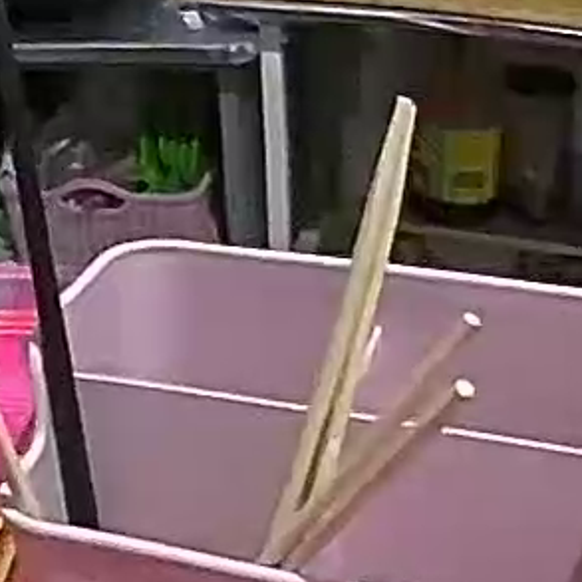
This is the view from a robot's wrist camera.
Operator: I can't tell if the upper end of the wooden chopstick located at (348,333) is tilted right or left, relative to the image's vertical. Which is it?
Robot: Right
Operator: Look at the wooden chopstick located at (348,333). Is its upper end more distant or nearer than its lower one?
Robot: Nearer
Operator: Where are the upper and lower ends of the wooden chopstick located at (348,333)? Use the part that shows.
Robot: (411,98) and (275,566)
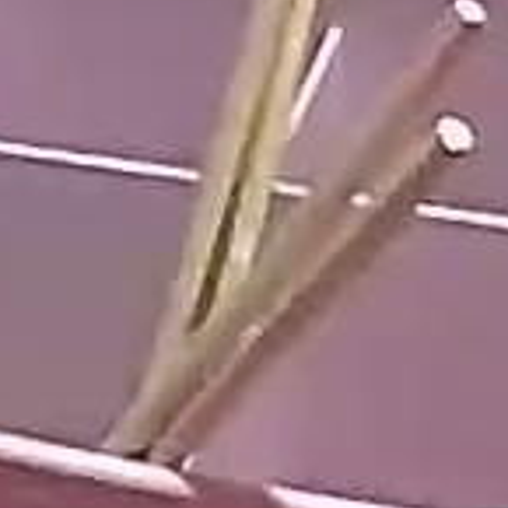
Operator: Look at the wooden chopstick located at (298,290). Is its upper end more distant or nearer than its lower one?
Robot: Nearer
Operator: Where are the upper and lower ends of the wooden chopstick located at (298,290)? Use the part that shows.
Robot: (458,119) and (134,460)
